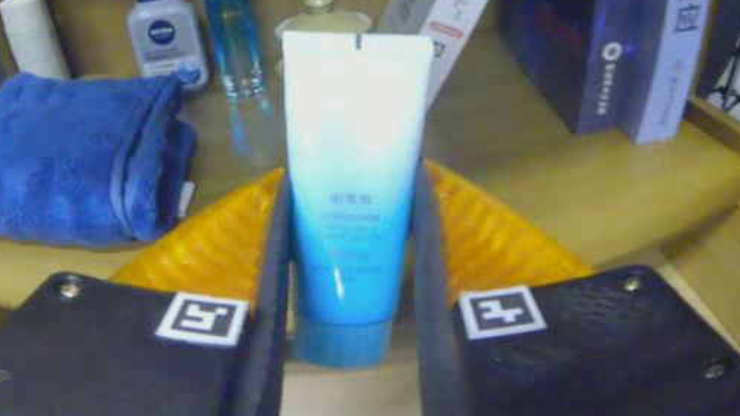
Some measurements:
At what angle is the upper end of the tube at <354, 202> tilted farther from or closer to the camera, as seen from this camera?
closer to the camera by 27 degrees

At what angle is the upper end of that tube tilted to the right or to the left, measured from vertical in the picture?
to the right by 7 degrees

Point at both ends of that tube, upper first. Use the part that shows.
<373, 32> and <334, 366>

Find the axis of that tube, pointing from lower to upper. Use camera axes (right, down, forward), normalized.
x=0.09, y=-0.92, z=-0.39

